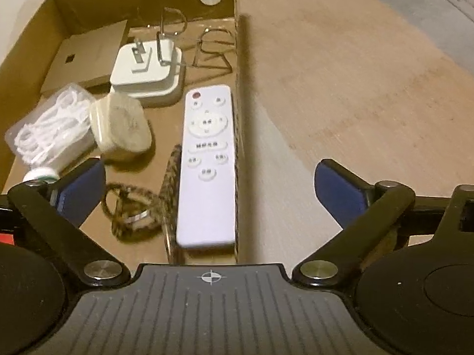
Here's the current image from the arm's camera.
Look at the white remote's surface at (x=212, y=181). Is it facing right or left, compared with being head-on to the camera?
left
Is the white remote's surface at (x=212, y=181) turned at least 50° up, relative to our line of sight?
no
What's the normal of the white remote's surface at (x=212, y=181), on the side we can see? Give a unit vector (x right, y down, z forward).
x=-0.18, y=-0.57, z=-0.80
